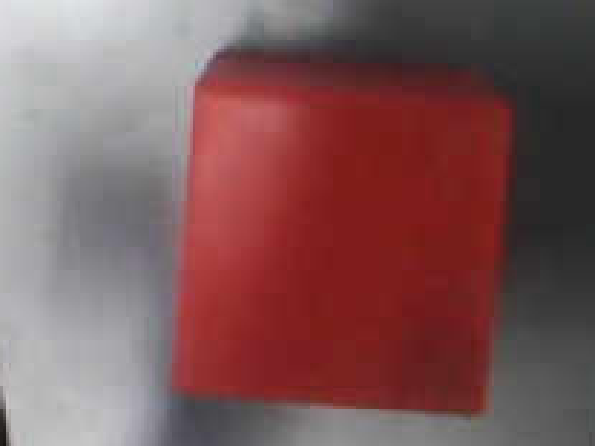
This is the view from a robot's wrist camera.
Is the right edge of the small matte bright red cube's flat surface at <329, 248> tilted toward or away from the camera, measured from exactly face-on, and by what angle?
Toward by 2°
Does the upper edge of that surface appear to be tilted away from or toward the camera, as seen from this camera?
Toward
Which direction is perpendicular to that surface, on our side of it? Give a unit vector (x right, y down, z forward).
x=-0.05, y=0.19, z=-0.98
